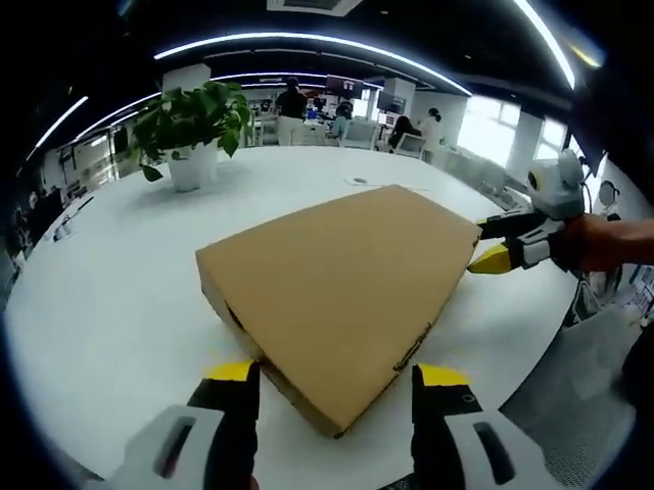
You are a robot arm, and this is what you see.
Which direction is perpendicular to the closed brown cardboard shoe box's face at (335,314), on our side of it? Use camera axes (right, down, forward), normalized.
[0.15, -0.75, -0.64]

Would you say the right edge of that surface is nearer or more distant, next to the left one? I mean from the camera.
more distant

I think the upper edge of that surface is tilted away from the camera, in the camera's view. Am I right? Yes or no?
yes

